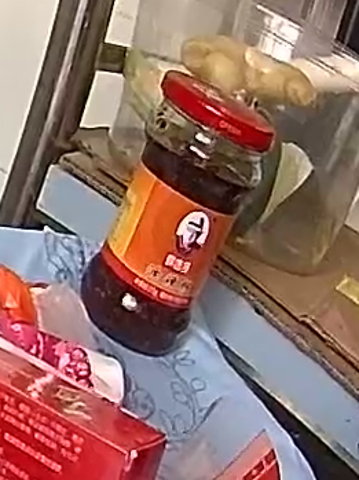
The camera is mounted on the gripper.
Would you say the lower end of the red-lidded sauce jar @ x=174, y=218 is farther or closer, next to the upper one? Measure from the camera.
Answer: farther
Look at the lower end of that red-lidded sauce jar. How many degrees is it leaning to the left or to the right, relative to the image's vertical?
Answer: 24° to the left
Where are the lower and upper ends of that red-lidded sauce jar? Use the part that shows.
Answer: x=116, y=340 and x=224, y=92
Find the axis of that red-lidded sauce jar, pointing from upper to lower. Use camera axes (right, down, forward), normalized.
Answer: x=-0.45, y=0.84, z=0.30
